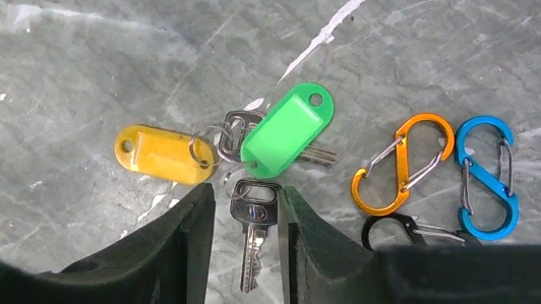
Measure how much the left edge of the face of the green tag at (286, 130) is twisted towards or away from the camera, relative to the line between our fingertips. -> 8° away.
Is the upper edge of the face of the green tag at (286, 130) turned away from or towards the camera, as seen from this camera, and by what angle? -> 5° away.
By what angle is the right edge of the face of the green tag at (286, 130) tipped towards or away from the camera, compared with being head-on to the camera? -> 4° towards.
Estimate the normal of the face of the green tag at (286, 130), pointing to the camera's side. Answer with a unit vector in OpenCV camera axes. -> [-0.11, -0.03, -0.99]
